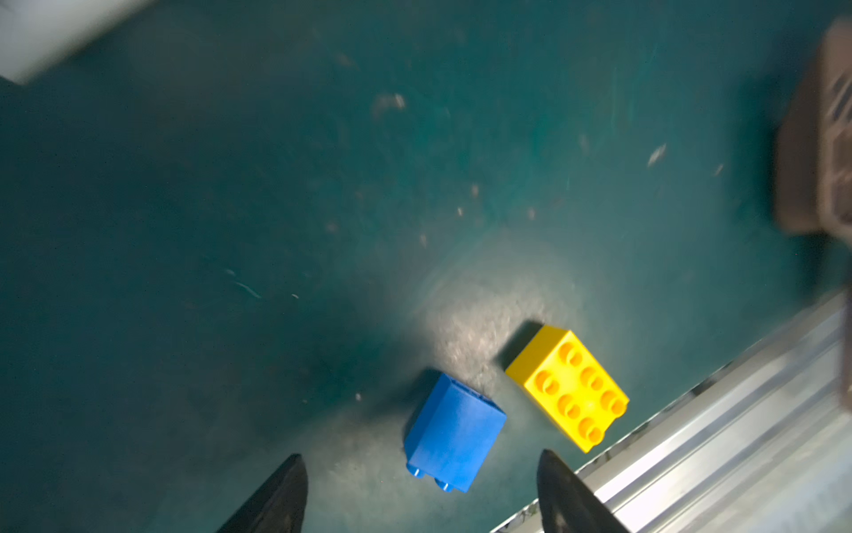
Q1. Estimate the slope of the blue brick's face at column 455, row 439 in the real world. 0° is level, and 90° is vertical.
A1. 4°

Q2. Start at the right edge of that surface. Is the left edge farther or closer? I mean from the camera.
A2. closer

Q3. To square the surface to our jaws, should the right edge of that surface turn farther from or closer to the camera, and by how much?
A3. turn it 6° closer to the camera

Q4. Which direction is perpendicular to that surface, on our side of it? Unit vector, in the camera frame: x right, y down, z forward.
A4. x=0.13, y=0.02, z=-0.99

